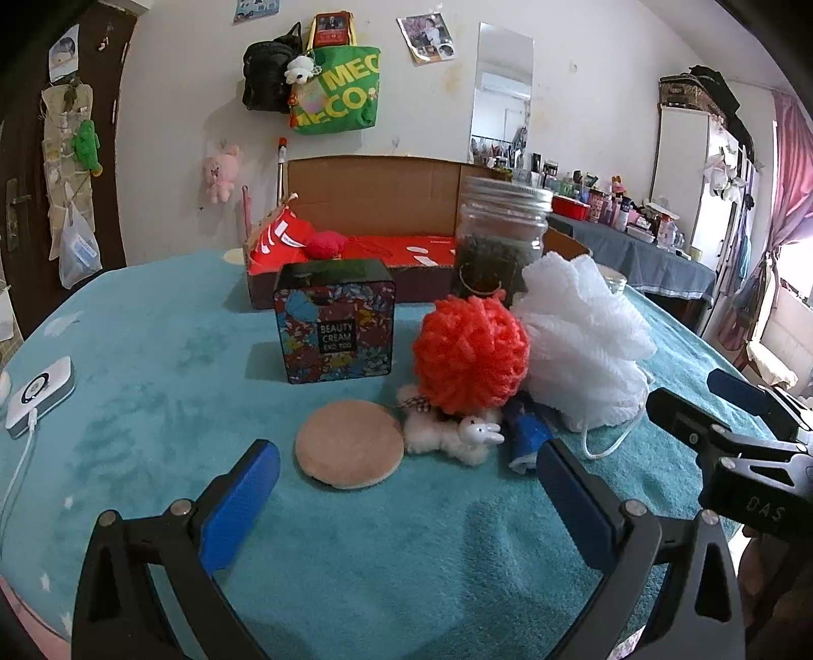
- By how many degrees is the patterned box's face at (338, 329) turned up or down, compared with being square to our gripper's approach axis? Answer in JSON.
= {"direction": "down", "degrees": 20}
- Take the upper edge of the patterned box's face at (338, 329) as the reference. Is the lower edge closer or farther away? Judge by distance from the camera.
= farther away
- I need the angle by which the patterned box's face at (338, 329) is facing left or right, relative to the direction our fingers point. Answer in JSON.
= {"direction": "right", "degrees": 14}
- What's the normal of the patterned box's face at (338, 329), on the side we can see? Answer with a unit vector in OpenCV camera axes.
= (0.24, 0.50, -0.83)
